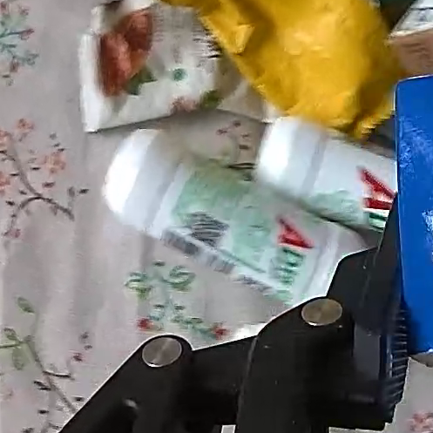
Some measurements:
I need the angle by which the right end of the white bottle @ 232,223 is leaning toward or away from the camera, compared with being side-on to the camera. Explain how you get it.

Ends: right 355,284; left 115,153
Axis, left to right (right, down, forward): [0.89, 0.46, -0.05]
Result: Toward the camera by 1°

